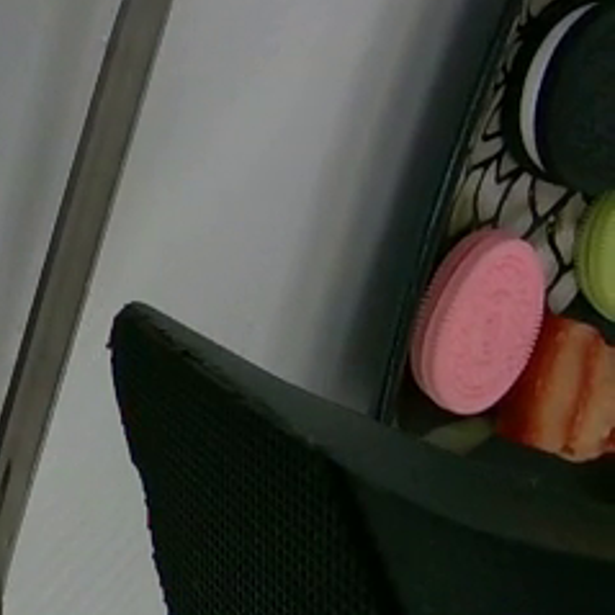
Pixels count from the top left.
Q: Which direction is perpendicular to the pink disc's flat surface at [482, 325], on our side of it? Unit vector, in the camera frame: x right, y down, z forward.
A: x=0.78, y=0.30, z=-0.55
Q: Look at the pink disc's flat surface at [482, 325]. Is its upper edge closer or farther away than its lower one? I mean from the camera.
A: Closer.
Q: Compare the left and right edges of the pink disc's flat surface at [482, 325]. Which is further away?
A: The right edge.
